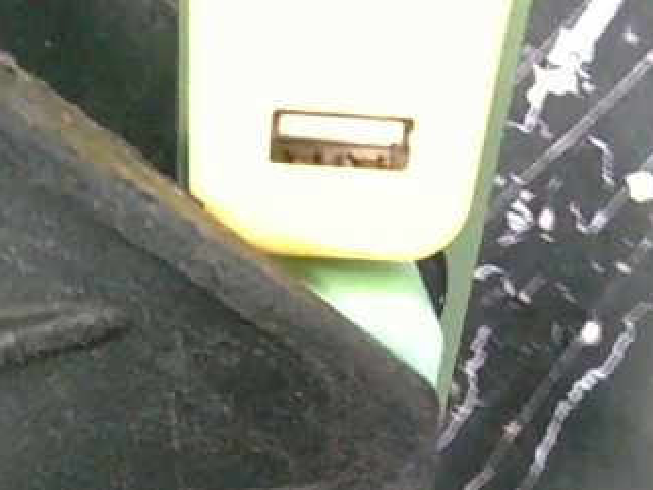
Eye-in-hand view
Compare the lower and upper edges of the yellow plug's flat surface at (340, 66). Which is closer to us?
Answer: upper
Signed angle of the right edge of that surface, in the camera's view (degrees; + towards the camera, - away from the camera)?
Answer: -2
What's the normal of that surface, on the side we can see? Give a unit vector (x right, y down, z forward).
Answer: x=0.02, y=0.33, z=-0.94
